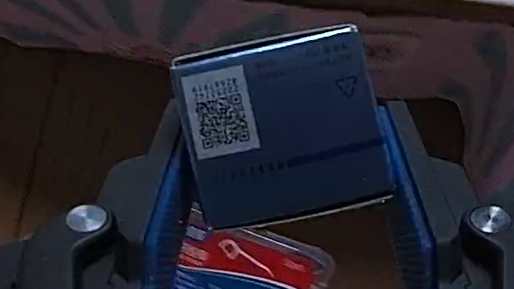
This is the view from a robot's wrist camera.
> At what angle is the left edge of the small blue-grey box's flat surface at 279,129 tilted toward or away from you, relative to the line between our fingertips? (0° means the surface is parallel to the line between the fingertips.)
2° away from me
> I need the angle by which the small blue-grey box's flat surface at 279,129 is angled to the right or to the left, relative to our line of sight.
2° to the left
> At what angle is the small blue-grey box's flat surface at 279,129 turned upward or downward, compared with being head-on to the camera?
2° downward
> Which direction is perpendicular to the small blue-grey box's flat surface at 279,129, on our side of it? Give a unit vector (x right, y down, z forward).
x=-0.08, y=0.07, z=-0.99
